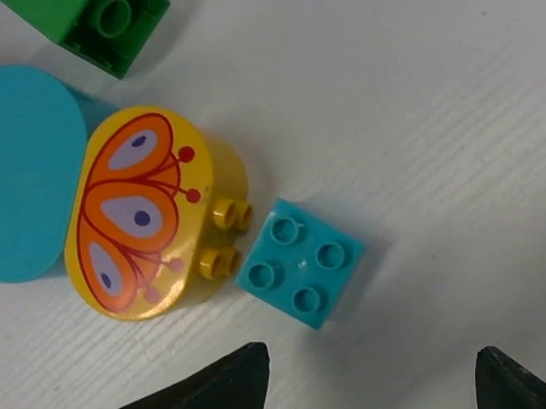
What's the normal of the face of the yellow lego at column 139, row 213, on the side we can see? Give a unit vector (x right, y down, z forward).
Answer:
[-0.26, -0.08, -0.96]
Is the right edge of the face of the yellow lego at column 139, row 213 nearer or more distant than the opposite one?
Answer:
nearer
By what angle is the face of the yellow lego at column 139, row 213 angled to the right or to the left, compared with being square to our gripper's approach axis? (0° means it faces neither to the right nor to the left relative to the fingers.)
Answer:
2 degrees left
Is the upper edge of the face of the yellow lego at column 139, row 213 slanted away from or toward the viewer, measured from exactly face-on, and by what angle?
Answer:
3 degrees away
